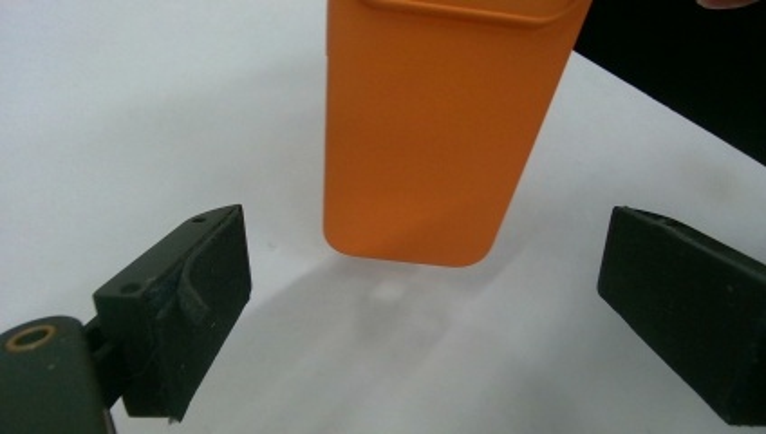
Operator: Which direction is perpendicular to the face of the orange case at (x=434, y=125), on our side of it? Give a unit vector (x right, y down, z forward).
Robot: x=0.01, y=0.61, z=-0.79
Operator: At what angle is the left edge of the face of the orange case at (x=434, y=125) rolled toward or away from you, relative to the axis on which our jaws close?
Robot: 1° toward me
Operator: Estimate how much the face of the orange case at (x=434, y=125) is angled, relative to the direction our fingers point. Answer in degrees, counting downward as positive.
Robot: 19
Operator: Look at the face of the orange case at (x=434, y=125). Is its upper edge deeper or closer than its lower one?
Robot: Closer
